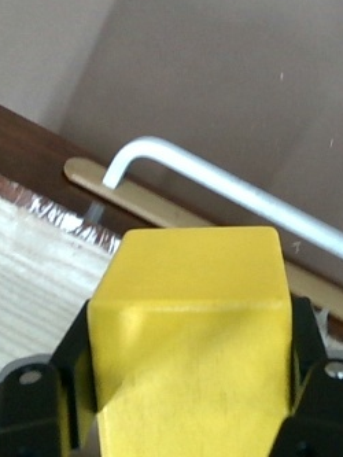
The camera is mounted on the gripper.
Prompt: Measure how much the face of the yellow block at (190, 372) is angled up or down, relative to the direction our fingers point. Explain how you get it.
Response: Normal (right, down, forward): [-0.13, 0.34, -0.93]
Fingers: [0.10, -0.29, 0.95]
Result: Down by 3°.

